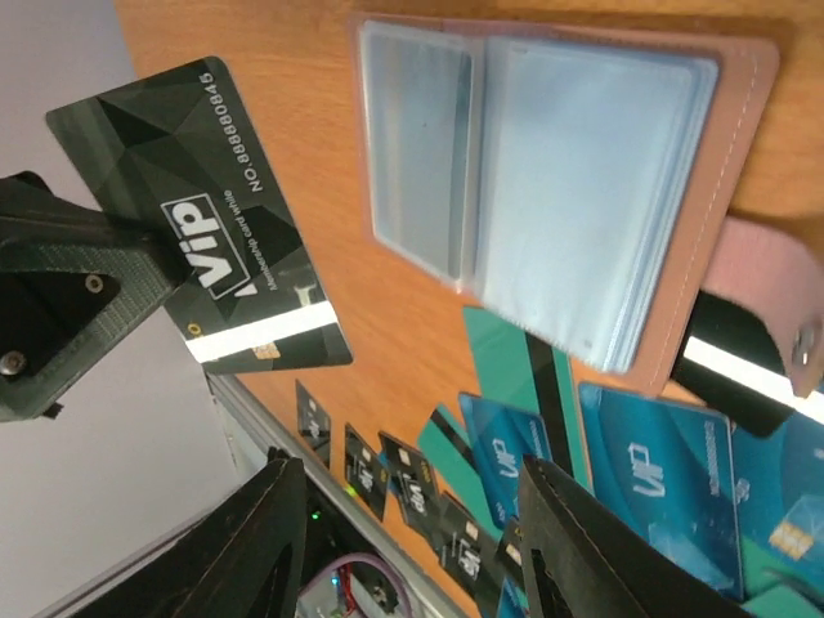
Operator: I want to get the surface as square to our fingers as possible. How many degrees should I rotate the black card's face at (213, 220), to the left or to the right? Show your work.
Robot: Normal (right, down, forward): [-0.17, 0.58, -0.80]
Fingers: [0.00, -0.44, 0.90]
Result: turn it 10 degrees right
